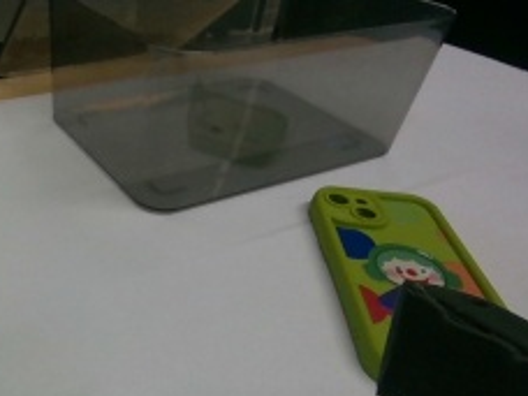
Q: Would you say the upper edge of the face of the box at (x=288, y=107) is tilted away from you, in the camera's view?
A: no
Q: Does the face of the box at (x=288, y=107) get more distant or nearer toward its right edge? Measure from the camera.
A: more distant
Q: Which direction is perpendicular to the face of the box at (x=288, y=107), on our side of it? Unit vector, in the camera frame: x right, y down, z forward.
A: (0.64, 0.54, -0.56)
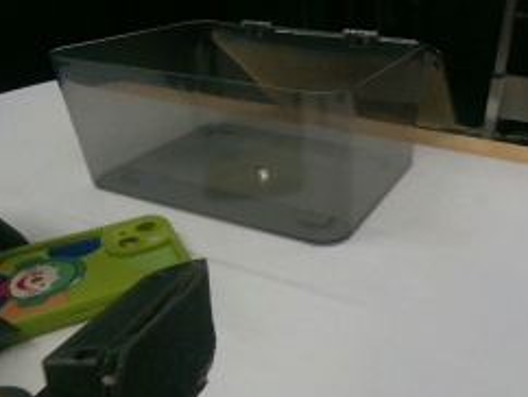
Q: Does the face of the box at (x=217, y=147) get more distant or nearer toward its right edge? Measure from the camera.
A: nearer
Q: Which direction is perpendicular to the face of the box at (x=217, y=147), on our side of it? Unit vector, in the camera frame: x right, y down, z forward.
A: (-0.54, 0.44, -0.72)
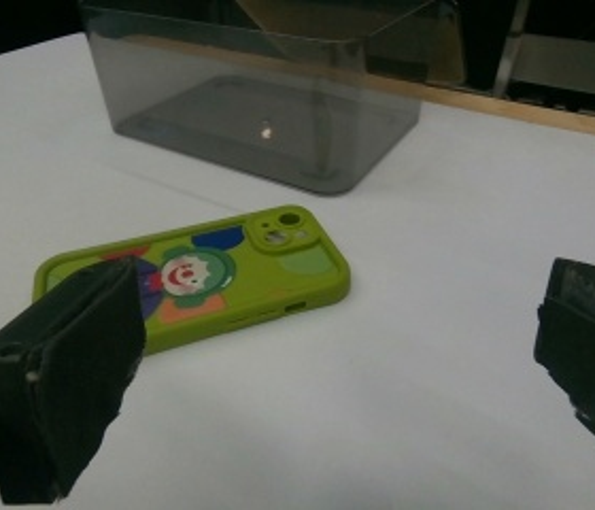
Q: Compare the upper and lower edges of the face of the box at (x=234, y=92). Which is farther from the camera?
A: lower
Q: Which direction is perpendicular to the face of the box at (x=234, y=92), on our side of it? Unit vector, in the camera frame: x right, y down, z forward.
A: (-0.52, 0.55, -0.66)
